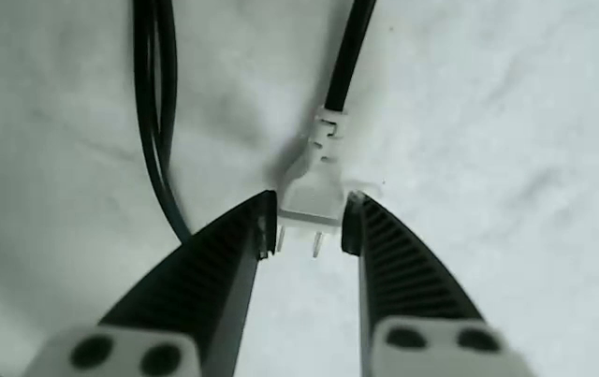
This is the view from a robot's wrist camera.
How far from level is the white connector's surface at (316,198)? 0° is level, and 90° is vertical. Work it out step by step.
Normal (right, down, forward): x=0.01, y=0.35, z=-0.93
Up: x=-0.05, y=0.59, z=-0.80
Result: 16°
